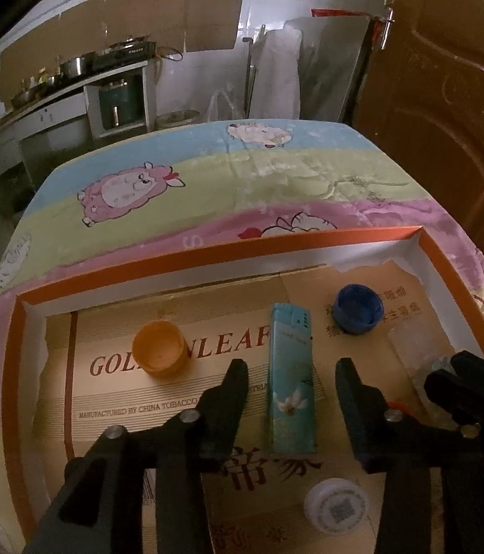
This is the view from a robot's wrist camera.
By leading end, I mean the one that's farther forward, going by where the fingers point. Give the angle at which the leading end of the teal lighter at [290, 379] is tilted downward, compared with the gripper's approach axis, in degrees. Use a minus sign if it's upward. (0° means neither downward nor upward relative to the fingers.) -38
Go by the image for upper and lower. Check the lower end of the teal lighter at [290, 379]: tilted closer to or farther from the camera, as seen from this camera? Closer.
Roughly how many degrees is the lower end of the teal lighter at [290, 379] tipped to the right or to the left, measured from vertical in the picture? 0 degrees.
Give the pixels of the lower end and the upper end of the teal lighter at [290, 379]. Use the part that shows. [291, 455] and [290, 302]
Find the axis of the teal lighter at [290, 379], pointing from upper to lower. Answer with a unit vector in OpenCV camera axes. [-0.11, 0.76, -0.65]
